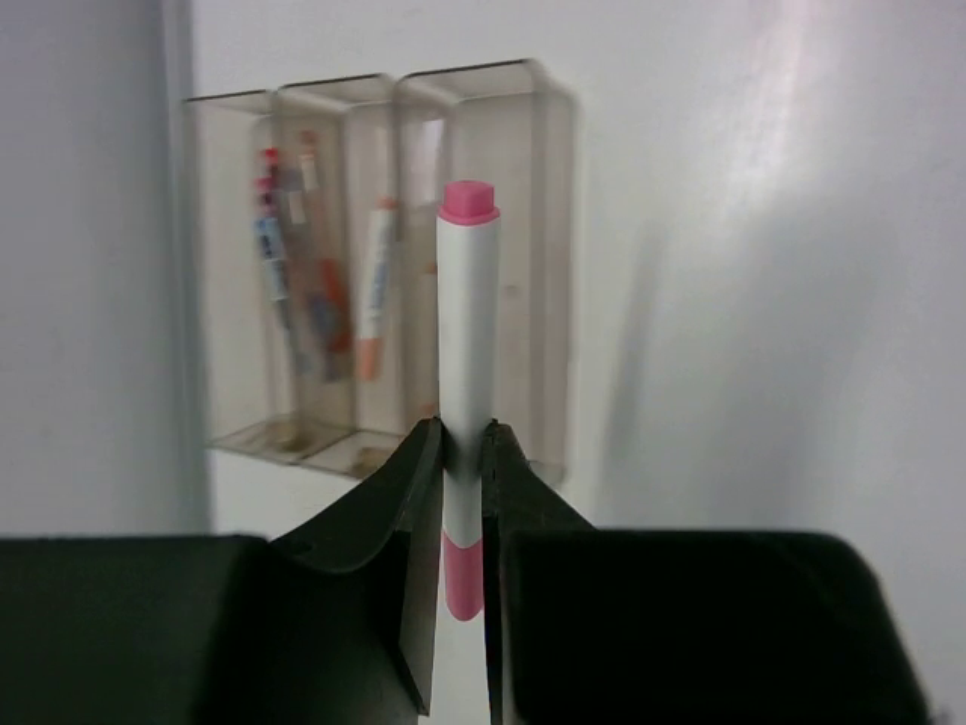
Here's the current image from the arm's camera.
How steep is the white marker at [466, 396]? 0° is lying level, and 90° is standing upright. 11°.
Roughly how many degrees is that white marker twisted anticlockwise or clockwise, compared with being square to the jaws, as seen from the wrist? Clockwise by 3°.
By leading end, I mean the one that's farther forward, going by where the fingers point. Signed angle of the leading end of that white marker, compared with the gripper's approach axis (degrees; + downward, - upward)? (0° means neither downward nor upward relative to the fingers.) -66
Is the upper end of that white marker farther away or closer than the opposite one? Closer.
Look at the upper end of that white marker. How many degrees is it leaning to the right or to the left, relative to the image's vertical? To the right by 1°.
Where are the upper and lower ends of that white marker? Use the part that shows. [472, 181] and [461, 620]
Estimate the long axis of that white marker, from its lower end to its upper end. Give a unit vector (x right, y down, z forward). x=0.03, y=-0.90, z=-0.44
